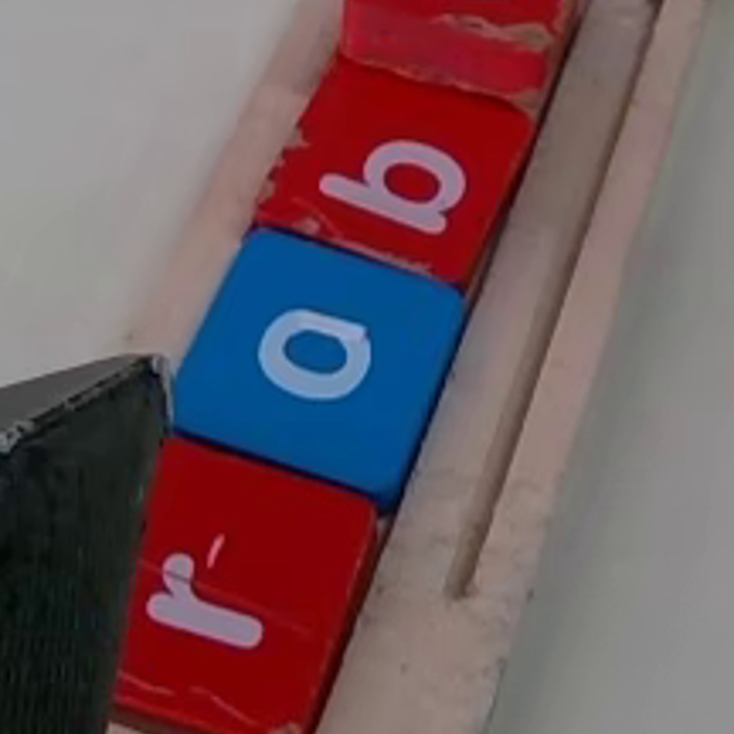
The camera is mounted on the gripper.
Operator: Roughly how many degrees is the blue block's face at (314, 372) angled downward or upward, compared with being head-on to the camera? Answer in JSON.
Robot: {"direction": "up", "degrees": 27}
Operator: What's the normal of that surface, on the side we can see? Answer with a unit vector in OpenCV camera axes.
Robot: x=0.00, y=-0.46, z=-0.89
